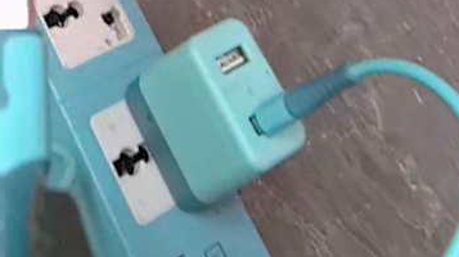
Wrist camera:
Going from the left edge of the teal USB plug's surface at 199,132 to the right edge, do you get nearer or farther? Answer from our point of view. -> nearer
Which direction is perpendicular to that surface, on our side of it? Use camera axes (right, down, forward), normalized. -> x=-0.65, y=0.37, z=-0.66
